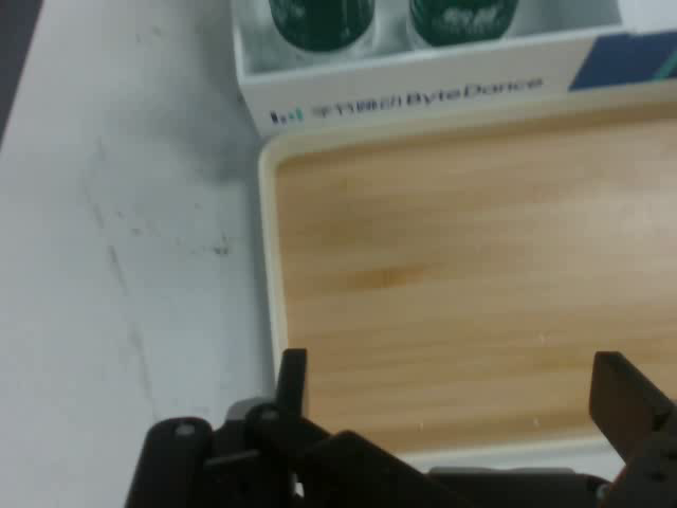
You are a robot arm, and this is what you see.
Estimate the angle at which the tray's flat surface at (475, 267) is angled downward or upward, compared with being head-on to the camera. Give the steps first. Normal (right, down, forward): (-0.07, -0.23, -0.97)
Result: 12 degrees up.
